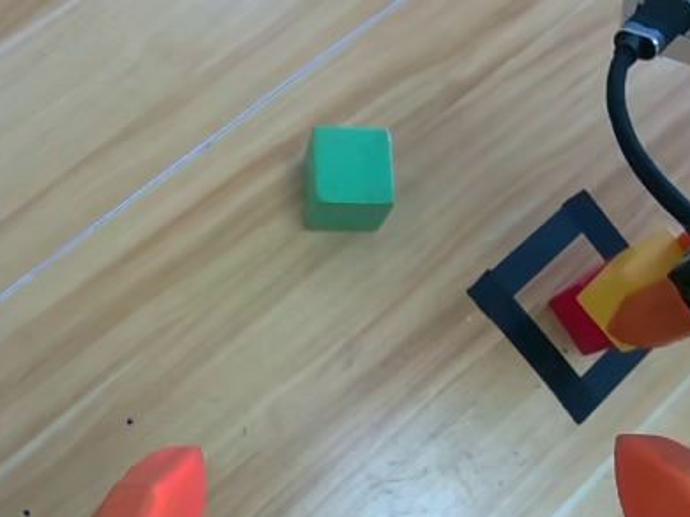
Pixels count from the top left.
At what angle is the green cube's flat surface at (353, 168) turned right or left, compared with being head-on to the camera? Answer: 11 degrees right
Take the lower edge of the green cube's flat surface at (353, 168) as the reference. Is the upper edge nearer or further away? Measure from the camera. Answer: further away
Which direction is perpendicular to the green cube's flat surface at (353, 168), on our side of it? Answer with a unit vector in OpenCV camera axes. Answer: [0.16, -0.32, -0.93]
